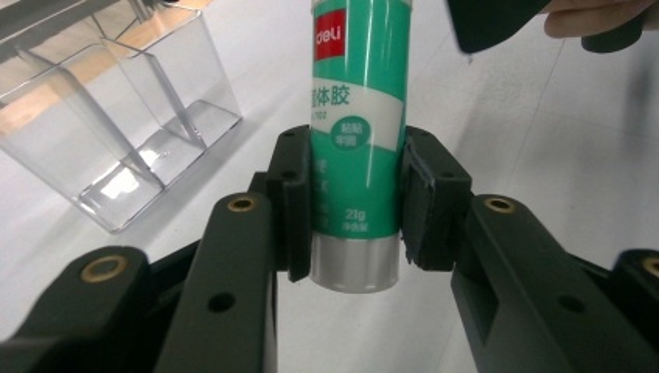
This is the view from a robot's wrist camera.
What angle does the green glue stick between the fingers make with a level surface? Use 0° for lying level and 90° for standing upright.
44 degrees
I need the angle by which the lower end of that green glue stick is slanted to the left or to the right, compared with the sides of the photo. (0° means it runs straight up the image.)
left by 2 degrees
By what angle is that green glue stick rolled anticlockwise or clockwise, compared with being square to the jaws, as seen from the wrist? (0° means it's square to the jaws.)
clockwise by 1 degree
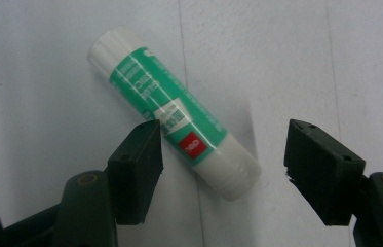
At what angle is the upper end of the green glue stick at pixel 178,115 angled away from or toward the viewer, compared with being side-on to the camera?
0 degrees
